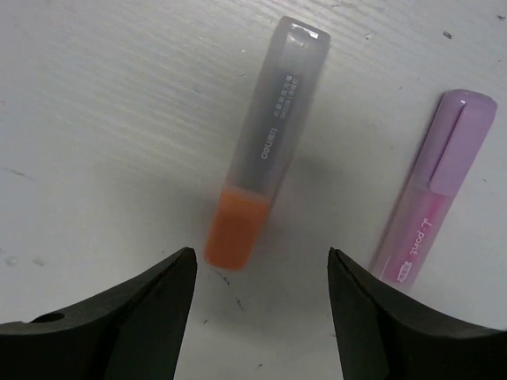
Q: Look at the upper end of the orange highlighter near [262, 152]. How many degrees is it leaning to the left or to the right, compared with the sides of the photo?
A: 19° right
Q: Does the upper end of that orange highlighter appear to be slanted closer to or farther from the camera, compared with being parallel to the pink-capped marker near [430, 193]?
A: farther
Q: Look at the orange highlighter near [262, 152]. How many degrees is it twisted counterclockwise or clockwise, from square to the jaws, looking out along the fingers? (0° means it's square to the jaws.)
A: 23° CW
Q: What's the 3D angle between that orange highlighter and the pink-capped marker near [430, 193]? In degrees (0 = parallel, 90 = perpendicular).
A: 15°
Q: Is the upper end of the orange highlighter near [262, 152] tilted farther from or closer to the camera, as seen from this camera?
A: closer
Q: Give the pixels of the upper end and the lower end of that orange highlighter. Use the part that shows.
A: [306, 24] and [222, 268]
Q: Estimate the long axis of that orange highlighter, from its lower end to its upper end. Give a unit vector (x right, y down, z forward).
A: [0.32, -0.92, -0.23]
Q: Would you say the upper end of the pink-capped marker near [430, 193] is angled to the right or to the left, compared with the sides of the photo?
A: right
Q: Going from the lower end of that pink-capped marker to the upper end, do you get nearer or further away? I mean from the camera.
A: nearer
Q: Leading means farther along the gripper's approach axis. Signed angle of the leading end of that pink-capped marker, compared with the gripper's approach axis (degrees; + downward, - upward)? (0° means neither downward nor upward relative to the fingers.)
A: -70
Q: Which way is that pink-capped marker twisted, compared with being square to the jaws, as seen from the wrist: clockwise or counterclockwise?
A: CW
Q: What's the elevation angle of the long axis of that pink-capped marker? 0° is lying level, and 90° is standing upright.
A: 4°
